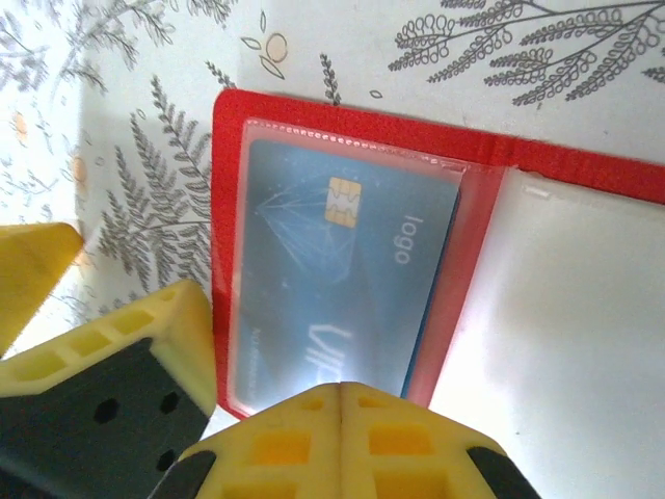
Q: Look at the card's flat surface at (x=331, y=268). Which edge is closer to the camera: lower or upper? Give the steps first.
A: Normal (right, down, forward): [-0.49, 0.20, -0.85]
Result: upper
